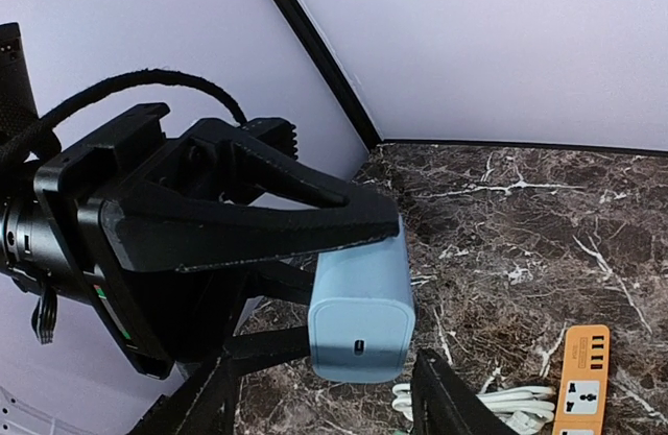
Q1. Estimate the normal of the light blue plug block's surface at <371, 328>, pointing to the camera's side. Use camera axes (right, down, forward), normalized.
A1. [-0.22, 0.38, -0.90]

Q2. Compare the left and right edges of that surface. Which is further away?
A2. The left edge.

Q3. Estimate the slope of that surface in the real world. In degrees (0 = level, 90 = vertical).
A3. 67 degrees.

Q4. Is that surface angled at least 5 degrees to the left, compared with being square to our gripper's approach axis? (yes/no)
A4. Yes.

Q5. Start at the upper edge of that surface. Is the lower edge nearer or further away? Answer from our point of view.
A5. Further away.

